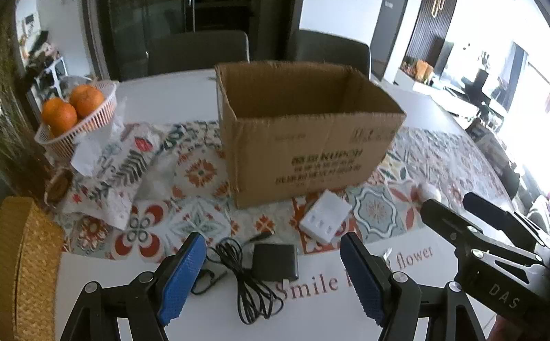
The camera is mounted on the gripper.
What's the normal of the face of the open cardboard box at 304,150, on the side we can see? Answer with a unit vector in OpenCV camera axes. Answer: x=0.29, y=0.75, z=-0.59
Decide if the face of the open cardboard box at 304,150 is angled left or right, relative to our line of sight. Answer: Right.
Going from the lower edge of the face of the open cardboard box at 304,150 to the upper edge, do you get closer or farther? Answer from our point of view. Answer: Closer.
